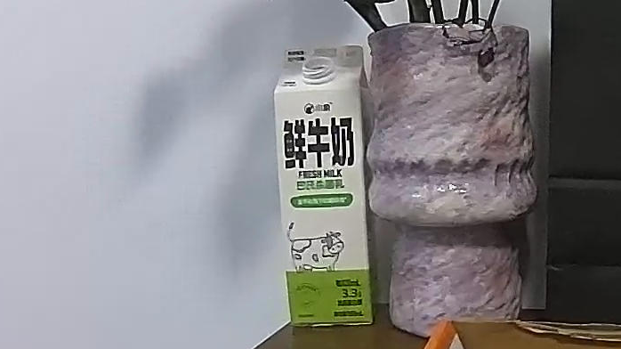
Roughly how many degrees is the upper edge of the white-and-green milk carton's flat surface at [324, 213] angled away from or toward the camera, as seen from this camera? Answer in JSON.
{"direction": "toward", "degrees": 9}

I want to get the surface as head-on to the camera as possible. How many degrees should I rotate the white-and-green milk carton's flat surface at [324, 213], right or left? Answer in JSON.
{"turn": "right", "degrees": 11}

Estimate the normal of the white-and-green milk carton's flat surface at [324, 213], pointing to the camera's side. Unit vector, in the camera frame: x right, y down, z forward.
(-0.21, 0.10, -0.97)

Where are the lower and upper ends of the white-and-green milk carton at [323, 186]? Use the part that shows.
[334, 325] and [316, 47]

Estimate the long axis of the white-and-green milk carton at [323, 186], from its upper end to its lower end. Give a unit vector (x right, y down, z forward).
(0.07, 0.99, 0.07)

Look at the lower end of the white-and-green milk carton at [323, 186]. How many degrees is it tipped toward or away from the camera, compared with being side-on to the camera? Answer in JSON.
{"direction": "away", "degrees": 6}

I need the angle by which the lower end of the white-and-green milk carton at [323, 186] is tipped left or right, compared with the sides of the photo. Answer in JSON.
{"direction": "right", "degrees": 4}

